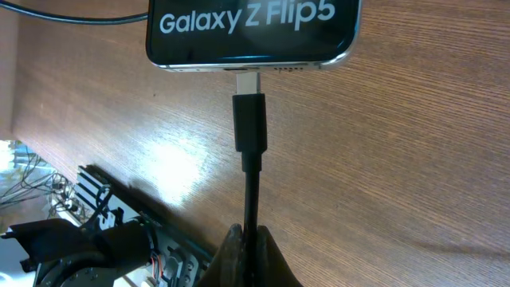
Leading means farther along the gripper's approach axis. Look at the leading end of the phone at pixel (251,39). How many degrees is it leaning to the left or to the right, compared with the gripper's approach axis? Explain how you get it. Ends: left (144,41); right (358,39)
Axis, right to left (right, down, forward): (-0.93, -0.13, 0.33)
Fingers: (0.00, -0.42, 0.91)
Result: Left by 69 deg.
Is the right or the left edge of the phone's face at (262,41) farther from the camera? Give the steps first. Normal (right, down, forward): (-0.34, 0.02, -0.94)
Result: Left.
